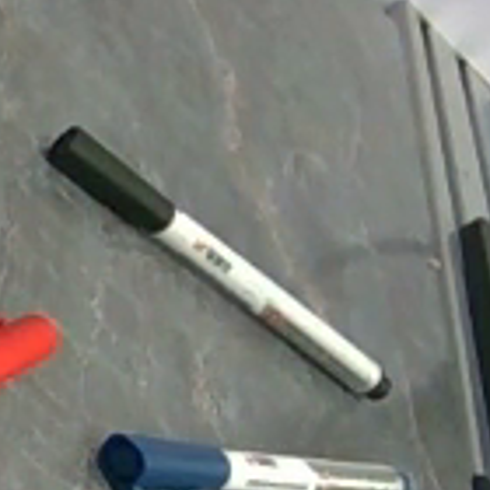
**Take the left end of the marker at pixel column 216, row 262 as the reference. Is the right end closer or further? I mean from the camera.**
further

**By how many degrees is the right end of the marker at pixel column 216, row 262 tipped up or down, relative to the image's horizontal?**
38 degrees down

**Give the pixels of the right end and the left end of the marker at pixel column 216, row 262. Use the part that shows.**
column 386, row 394 and column 58, row 139

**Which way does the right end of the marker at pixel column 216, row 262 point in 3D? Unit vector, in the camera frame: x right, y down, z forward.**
[0.61, 0.52, 0.60]

